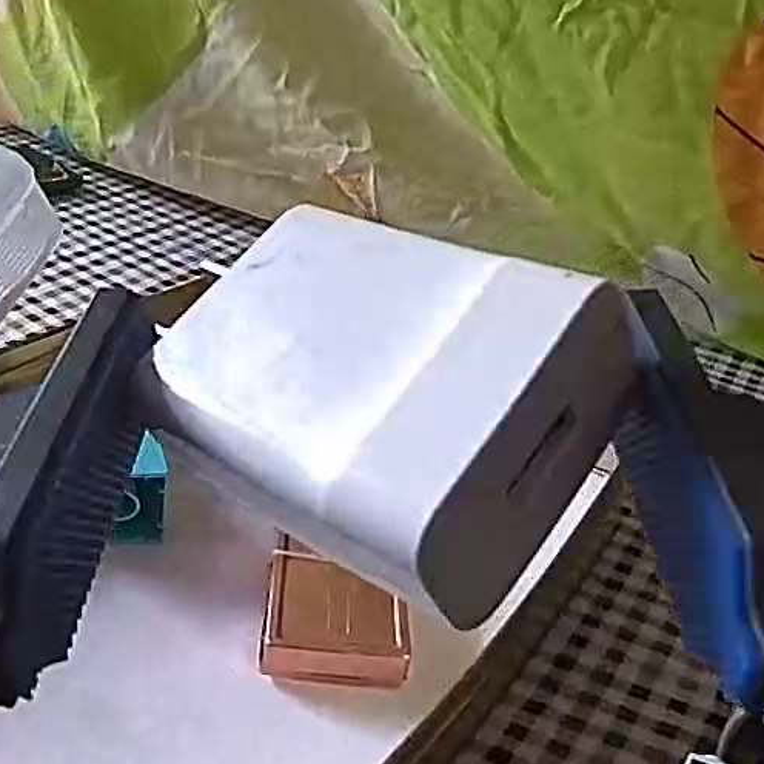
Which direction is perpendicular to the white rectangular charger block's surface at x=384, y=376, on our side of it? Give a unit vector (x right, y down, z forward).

[-0.36, -0.60, -0.72]

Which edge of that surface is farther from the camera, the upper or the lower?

The upper edge

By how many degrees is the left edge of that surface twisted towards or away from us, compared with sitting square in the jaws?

22° away from us

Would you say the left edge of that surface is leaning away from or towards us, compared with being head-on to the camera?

Away from us

